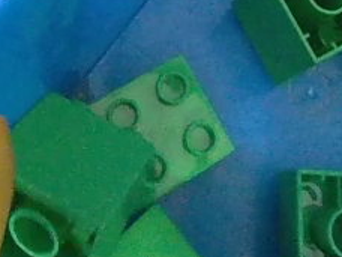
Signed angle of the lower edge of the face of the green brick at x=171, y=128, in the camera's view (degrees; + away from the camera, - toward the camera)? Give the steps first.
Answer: Normal (right, down, forward): [0.20, -0.04, -0.98]
Result: -2
